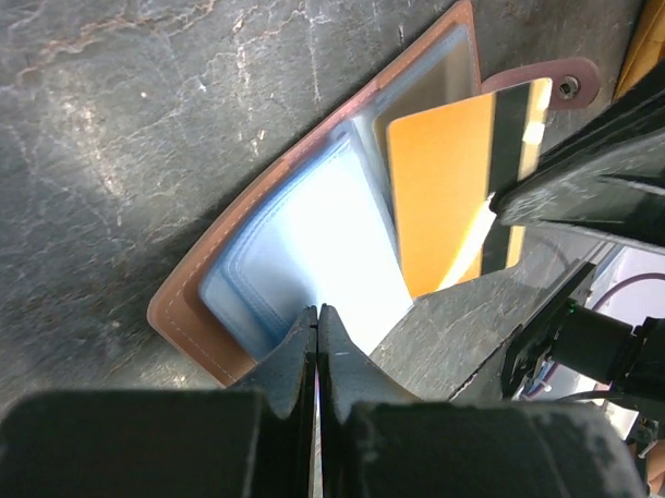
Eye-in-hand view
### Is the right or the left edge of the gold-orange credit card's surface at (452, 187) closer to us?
the left edge

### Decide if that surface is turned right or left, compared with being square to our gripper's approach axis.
right

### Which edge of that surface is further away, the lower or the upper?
the lower edge

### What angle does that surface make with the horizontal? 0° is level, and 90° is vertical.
35°

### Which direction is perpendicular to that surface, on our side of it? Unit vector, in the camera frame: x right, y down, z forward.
[0.19, 0.57, -0.80]

